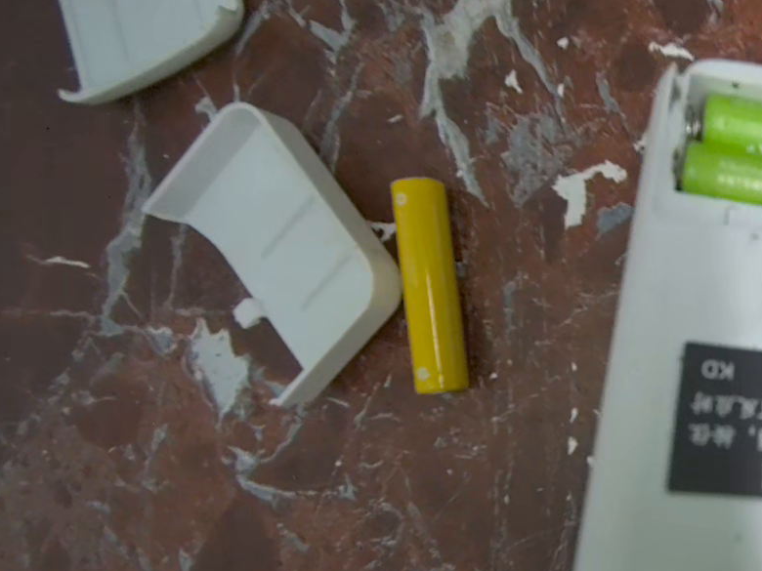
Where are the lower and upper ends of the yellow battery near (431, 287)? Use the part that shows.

(444, 392) and (416, 179)

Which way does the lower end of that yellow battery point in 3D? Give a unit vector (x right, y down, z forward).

x=0.09, y=0.99, z=-0.14

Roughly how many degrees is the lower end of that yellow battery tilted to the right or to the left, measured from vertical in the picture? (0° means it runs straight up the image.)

Right by 7°

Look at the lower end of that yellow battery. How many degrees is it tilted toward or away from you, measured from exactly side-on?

Toward by 8°

